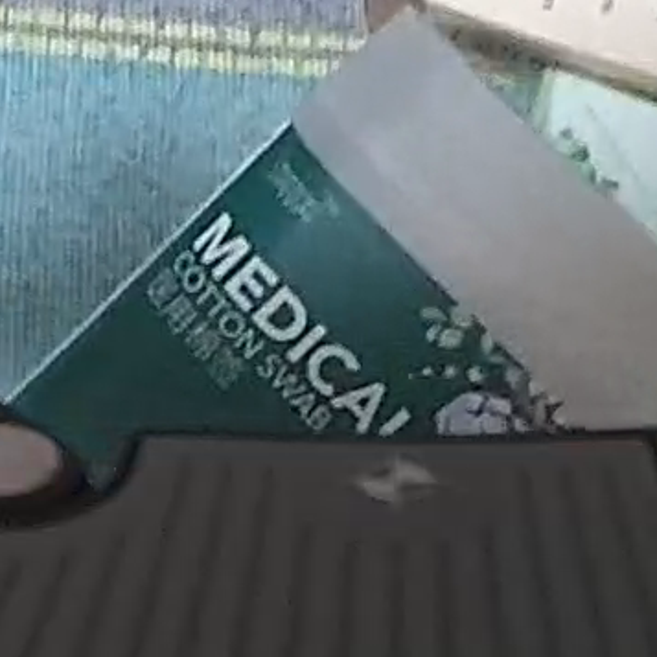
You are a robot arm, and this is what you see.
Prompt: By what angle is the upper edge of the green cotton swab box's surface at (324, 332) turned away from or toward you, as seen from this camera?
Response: toward by 1°

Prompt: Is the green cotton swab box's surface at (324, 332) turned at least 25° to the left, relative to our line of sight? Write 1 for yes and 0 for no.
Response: 0

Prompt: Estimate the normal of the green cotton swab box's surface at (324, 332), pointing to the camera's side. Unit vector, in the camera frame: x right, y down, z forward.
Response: x=-0.26, y=0.02, z=-0.97

